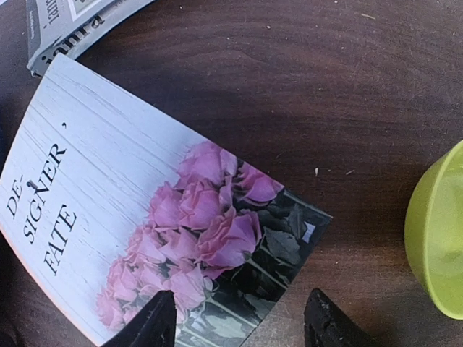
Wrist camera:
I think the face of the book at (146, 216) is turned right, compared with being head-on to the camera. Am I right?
No.
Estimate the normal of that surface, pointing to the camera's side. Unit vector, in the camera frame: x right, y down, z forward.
x=-0.14, y=-0.08, z=-0.99
